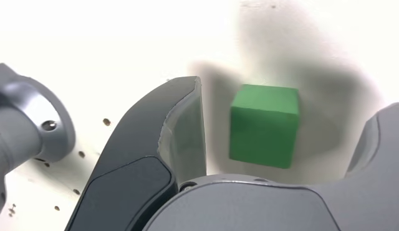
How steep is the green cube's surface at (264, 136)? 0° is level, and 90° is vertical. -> 3 degrees
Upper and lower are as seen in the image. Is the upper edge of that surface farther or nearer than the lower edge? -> nearer
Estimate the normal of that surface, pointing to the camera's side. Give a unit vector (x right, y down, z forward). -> x=-0.30, y=0.41, z=-0.86
